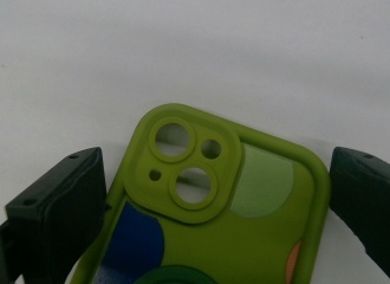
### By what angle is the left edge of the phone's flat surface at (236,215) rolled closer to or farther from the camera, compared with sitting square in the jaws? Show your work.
Normal (right, down, forward): x=0.04, y=-0.22, z=-0.98
Line between the fingertips: x=1.00, y=0.01, z=0.01
Result: Closer by 2°.

